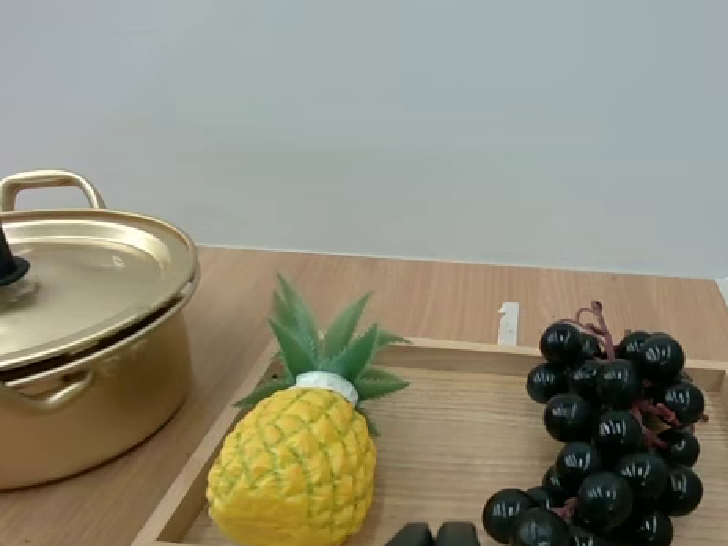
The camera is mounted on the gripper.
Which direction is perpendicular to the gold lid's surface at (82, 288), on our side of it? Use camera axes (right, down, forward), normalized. [0.02, -0.90, -0.43]
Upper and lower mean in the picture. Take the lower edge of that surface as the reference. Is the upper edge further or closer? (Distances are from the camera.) Further.
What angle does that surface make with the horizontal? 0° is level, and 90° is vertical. 6°.
